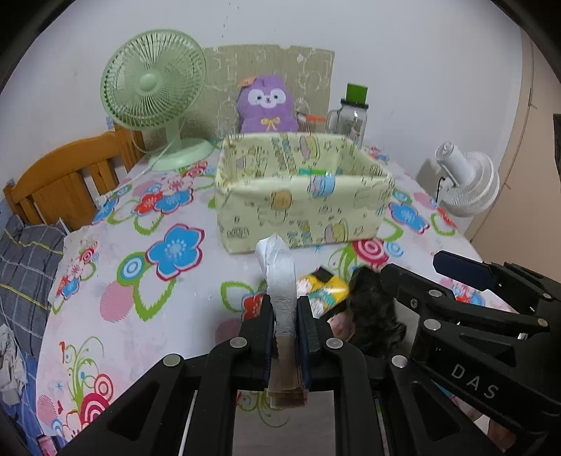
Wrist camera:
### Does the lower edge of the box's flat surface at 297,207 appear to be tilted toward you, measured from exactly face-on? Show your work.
Normal (right, down, forward): (0.19, 0.68, -0.71)
Result: nope

